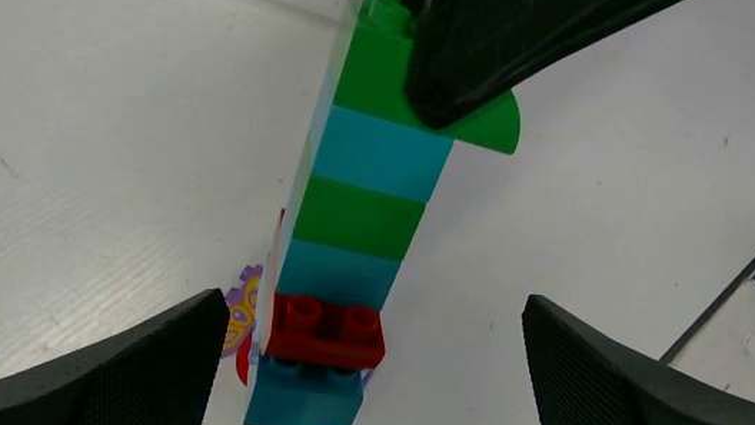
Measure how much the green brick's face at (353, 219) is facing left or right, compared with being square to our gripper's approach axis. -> 6° right.
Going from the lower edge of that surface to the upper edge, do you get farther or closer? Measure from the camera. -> Closer.
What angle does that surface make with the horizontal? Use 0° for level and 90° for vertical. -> 42°.
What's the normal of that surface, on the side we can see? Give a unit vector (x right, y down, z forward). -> (0.07, 0.53, -0.84)
